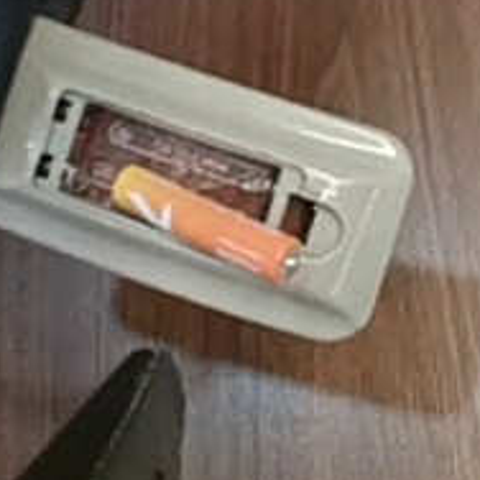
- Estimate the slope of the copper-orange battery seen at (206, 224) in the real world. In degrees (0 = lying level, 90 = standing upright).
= 6 deg
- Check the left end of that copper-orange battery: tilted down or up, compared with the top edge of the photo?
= up
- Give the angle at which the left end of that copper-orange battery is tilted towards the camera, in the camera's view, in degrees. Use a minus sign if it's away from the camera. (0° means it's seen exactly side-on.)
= -16
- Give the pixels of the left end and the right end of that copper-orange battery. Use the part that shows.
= (115, 180) and (297, 266)
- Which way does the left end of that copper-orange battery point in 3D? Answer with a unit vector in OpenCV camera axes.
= (-0.89, -0.41, 0.22)
